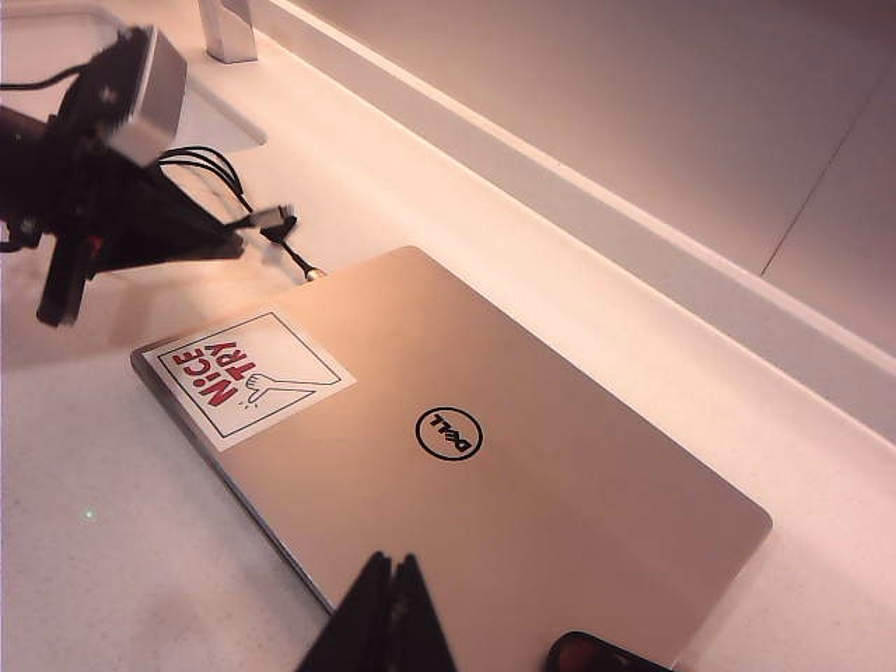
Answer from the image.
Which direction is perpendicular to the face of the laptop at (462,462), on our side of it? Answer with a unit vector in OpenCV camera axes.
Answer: [0.17, -0.73, -0.66]
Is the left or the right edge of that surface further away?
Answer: Right
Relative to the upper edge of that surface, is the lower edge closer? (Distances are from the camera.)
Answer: Yes
